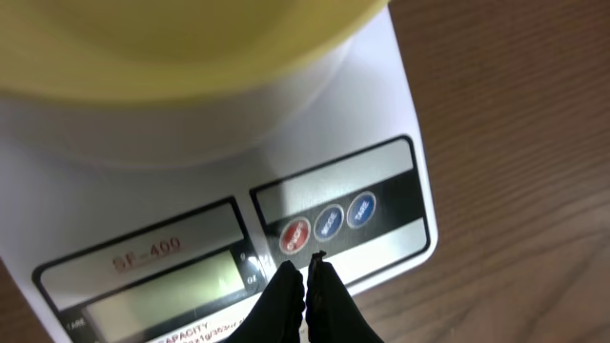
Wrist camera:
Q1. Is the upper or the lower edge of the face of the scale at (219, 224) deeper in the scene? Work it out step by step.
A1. Normal (right, down, forward): (0.27, 0.18, -0.95)
Result: the lower edge

